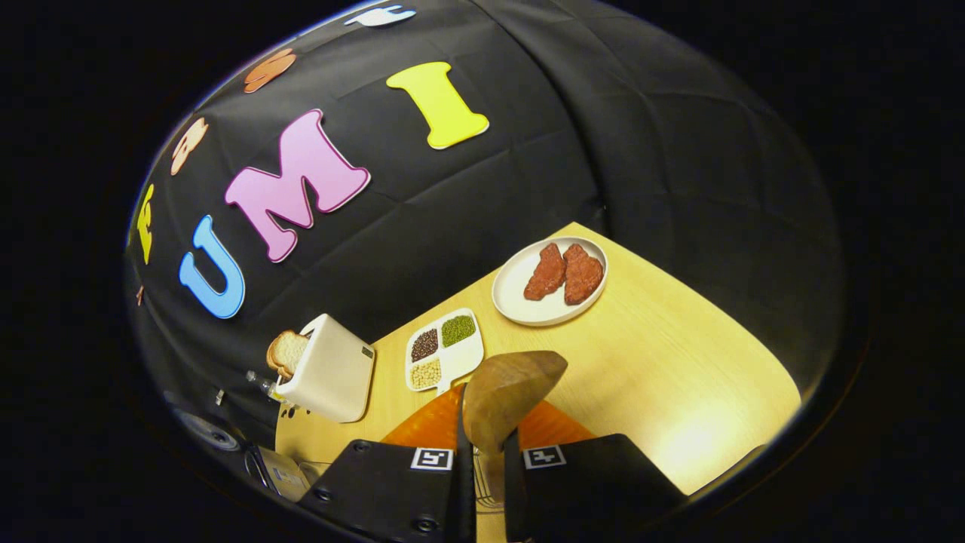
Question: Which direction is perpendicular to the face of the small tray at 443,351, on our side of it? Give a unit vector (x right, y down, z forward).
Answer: [-0.49, -0.72, -0.50]

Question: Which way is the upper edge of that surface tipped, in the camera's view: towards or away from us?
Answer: Away

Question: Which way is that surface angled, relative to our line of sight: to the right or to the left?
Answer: Left

